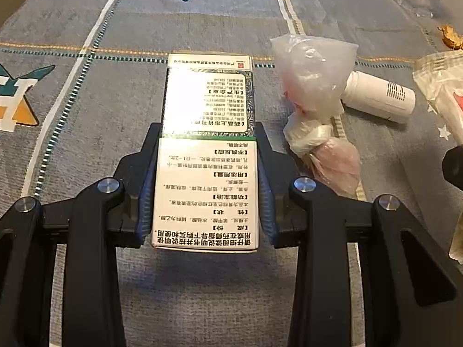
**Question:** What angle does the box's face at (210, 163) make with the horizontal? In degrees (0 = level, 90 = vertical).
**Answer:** 17°

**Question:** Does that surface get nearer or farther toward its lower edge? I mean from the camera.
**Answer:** nearer

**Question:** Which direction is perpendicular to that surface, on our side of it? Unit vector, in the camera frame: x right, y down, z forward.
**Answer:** x=0.14, y=-0.17, z=-0.98

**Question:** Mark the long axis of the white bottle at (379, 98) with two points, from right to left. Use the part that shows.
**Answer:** (413, 109) and (344, 87)

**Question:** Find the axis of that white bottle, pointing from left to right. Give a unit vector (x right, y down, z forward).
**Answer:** x=0.92, y=0.39, z=-0.11

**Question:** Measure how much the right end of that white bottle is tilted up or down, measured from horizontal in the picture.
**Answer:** down by 18°

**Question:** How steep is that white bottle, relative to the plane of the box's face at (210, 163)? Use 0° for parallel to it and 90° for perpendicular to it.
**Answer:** 10°

